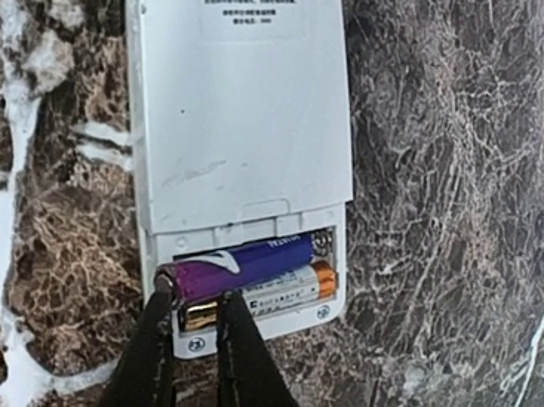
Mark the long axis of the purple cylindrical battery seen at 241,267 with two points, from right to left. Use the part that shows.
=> 314,245 and 168,285
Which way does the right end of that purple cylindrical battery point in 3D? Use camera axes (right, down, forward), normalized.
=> [0.75, -0.16, 0.65]
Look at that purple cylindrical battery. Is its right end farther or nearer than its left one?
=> Farther
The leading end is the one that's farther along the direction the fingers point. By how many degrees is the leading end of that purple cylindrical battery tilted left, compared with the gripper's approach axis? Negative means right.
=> -60
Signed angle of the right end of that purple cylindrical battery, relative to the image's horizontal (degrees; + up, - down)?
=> 15
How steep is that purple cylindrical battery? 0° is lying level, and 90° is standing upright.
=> 14°
